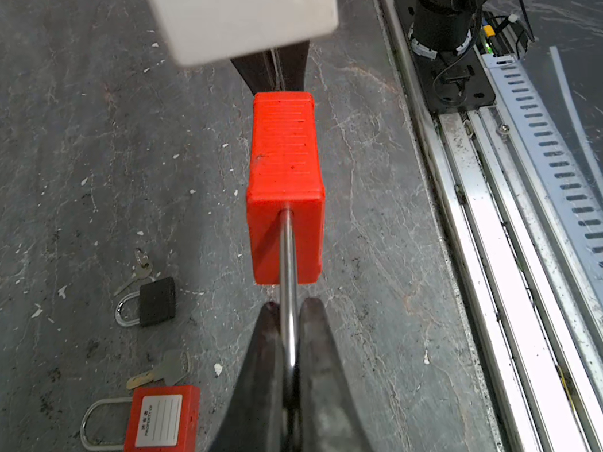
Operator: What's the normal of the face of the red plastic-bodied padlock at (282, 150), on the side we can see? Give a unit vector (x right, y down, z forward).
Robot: (0.01, -0.62, -0.79)
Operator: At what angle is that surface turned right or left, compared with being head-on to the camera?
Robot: 2° left
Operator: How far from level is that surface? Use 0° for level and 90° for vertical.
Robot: 17°
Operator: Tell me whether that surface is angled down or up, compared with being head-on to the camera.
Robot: up
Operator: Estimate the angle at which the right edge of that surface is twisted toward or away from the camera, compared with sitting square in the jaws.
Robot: 1° toward the camera
